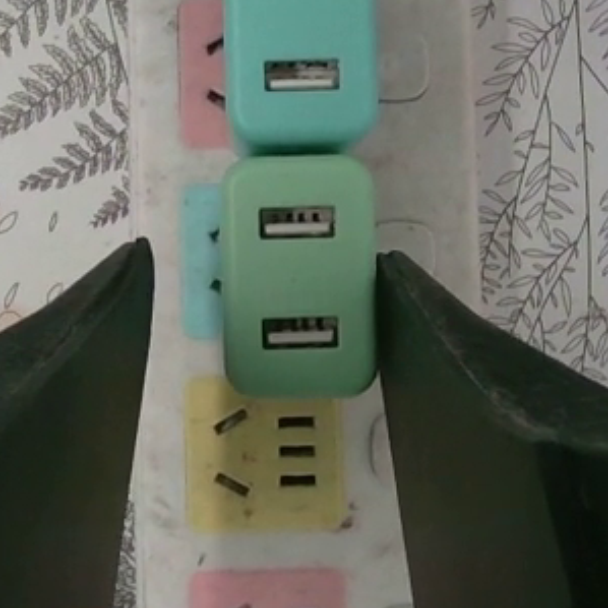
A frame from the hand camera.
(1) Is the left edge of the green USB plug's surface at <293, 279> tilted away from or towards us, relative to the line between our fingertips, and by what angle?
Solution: 0 degrees
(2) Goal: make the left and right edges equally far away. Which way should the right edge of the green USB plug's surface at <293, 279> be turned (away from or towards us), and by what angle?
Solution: Turn it towards us by 2 degrees
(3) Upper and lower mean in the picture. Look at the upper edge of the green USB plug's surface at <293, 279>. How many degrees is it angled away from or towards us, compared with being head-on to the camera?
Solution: Towards by 5 degrees
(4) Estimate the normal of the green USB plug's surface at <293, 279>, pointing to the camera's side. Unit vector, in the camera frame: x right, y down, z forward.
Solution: [0.04, 0.13, -0.99]
